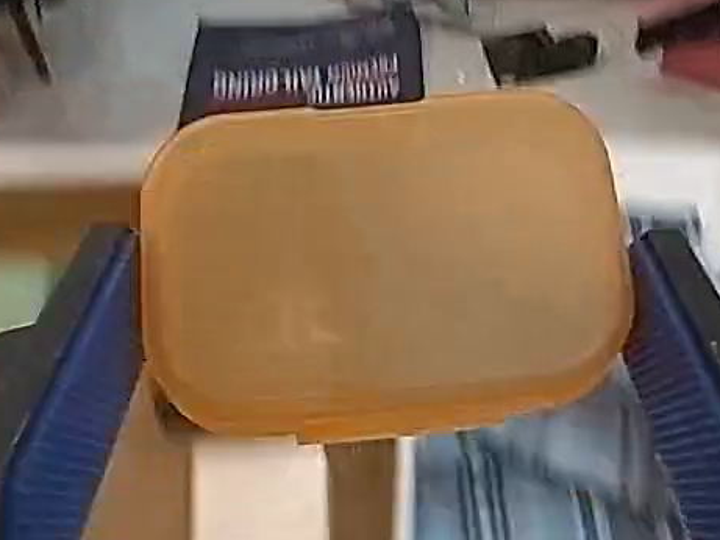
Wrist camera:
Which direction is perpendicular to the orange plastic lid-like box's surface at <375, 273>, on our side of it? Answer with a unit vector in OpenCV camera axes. x=-0.05, y=-0.15, z=-0.99
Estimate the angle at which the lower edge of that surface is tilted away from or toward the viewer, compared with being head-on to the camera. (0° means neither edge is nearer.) Toward by 8 degrees.
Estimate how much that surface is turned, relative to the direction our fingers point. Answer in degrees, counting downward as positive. -40
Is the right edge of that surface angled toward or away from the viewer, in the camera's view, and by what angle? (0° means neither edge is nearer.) Toward by 2 degrees.
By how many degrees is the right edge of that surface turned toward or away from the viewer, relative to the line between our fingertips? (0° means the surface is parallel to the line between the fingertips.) Toward by 2 degrees.
